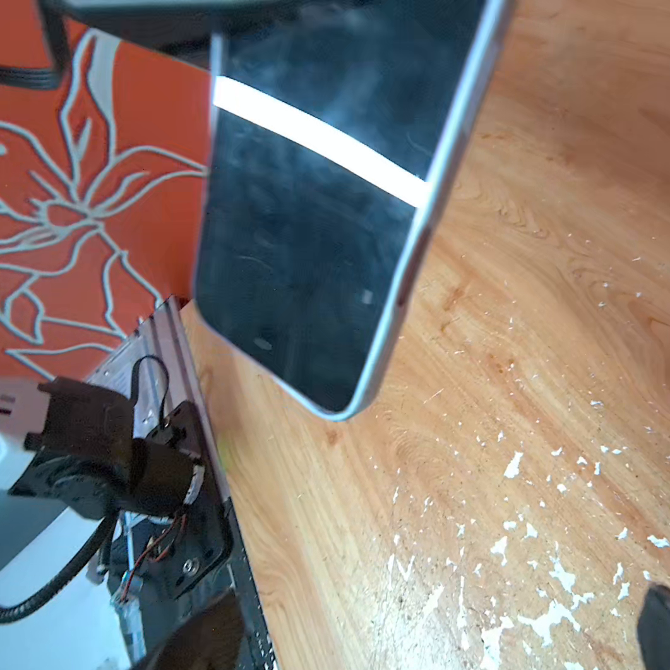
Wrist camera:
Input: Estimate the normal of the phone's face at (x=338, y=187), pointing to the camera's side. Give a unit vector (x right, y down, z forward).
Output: [-0.62, 0.19, -0.76]
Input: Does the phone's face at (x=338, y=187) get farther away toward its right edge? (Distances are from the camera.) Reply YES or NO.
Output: NO
